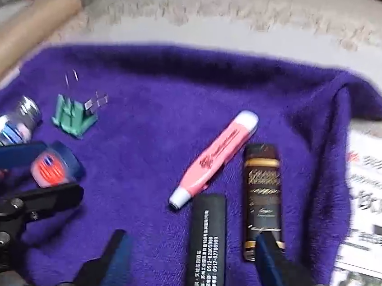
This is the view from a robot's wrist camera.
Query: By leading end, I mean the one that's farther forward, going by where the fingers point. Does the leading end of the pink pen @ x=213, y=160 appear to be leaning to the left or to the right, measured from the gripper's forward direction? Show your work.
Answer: Ends: upper x=254, y=113; lower x=171, y=207
Axis, lower to upper (right, down, forward): [0.63, -0.65, 0.42]
Fingers: [0.00, -0.17, 0.98]
Result: Right
